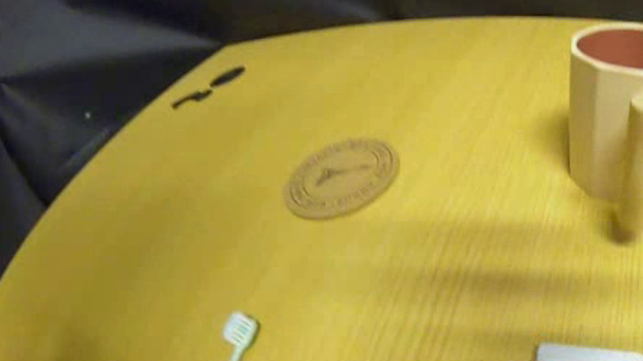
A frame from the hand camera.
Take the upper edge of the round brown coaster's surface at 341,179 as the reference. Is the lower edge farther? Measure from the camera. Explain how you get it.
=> Normal (right, down, forward): (-0.37, -0.72, -0.58)
Result: no
